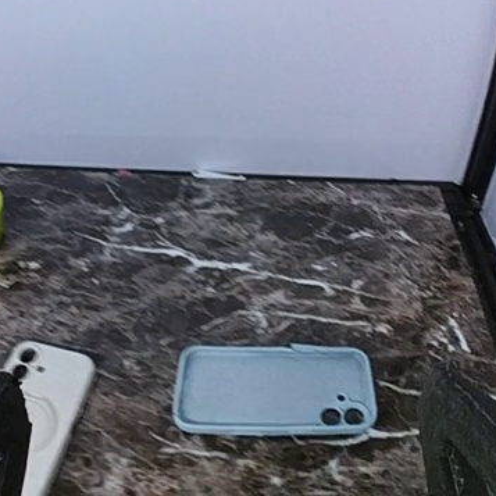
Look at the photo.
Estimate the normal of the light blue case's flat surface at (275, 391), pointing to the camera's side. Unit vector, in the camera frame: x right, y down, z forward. [0.01, -0.71, -0.70]
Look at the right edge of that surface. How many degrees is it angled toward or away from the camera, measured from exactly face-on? 4° away from the camera
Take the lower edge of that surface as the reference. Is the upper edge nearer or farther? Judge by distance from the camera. farther
